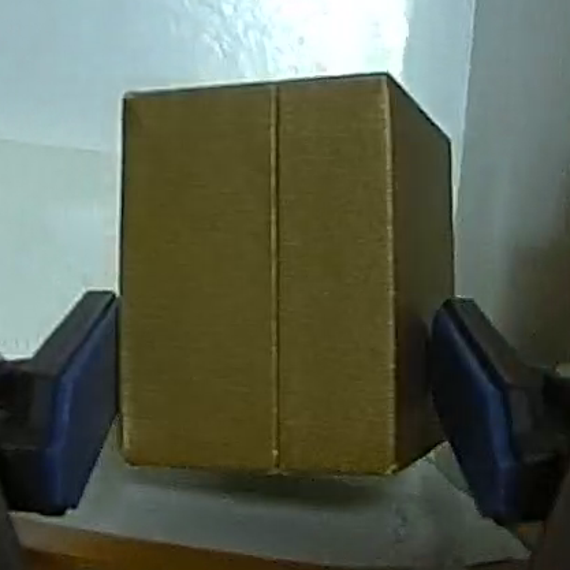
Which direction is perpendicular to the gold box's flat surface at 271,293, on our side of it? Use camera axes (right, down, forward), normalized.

x=-0.28, y=-0.07, z=-0.96

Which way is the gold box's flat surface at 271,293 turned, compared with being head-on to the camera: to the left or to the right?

left

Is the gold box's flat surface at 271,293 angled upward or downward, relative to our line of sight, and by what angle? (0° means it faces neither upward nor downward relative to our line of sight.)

up by 4 deg

